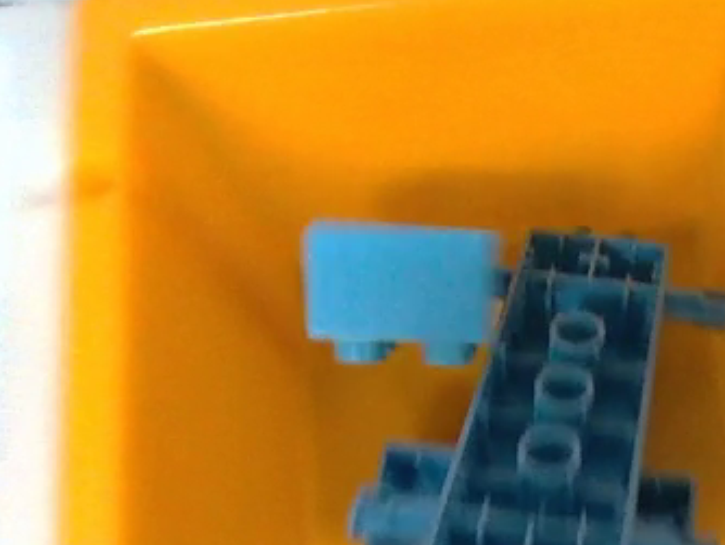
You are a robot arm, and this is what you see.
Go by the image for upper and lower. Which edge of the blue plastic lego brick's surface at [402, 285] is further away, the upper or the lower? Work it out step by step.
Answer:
Normal (right, down, forward): [-0.18, -0.26, -0.95]
Result: the upper edge
